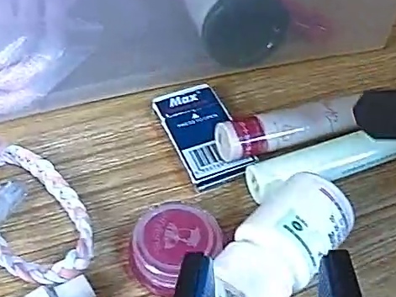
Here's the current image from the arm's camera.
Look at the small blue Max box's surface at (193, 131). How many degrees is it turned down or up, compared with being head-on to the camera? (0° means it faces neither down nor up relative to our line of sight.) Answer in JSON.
{"direction": "up", "degrees": 43}
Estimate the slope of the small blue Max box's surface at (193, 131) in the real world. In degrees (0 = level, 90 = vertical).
1°
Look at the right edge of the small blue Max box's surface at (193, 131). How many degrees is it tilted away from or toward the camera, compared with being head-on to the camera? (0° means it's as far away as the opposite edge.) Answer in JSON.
{"direction": "none", "degrees": 0}
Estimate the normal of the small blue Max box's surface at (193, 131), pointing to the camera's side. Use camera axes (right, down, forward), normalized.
(0.01, -0.66, -0.75)
